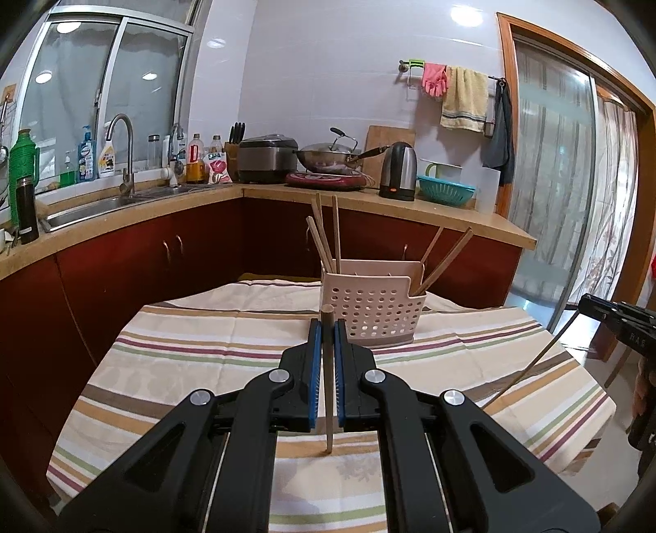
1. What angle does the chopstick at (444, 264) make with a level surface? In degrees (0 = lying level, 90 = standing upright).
61 degrees
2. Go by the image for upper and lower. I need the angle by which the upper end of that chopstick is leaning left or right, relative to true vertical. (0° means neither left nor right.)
right by 27 degrees
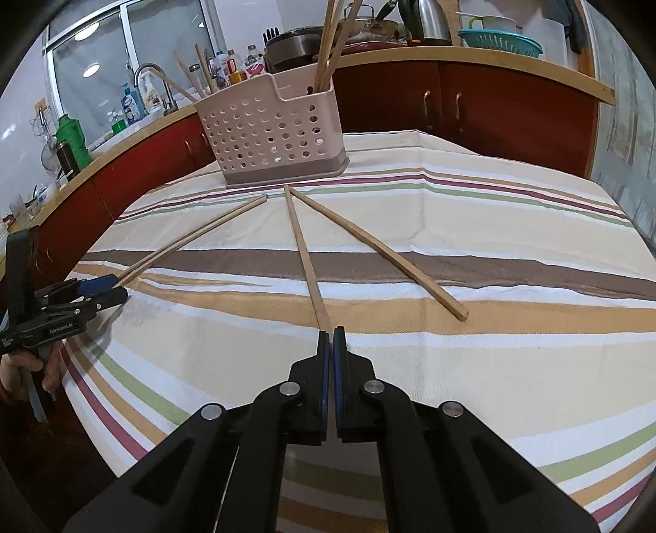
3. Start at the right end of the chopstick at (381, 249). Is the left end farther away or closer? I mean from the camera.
farther away
